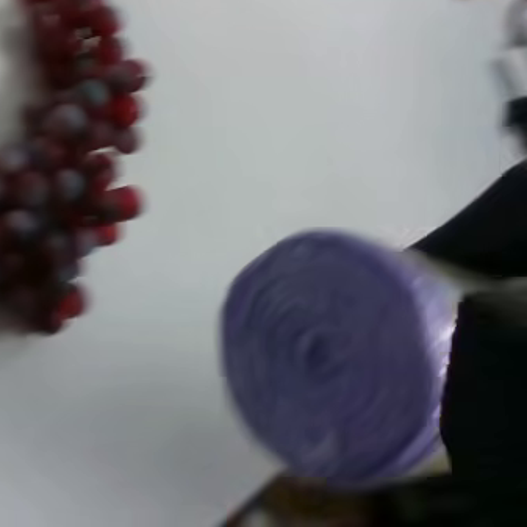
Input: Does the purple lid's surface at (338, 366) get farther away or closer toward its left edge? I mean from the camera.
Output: Farther away.
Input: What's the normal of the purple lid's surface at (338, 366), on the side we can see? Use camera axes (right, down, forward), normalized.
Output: (-0.52, -0.03, -0.85)
